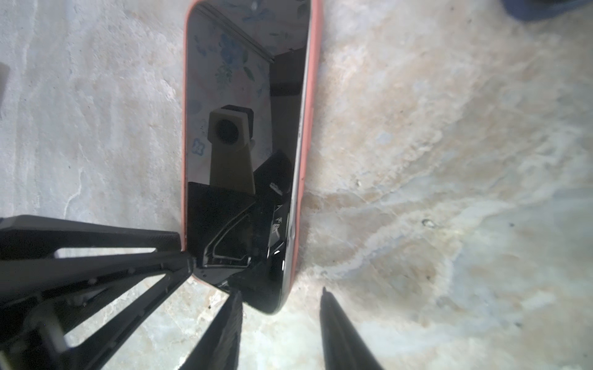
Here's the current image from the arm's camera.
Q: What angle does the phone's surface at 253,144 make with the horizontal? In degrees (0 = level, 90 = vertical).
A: 6°
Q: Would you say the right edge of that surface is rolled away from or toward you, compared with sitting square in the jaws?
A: toward me
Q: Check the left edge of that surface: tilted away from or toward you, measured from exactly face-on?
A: away from me
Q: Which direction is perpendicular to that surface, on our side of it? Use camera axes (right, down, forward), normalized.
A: x=-0.20, y=0.11, z=-0.97
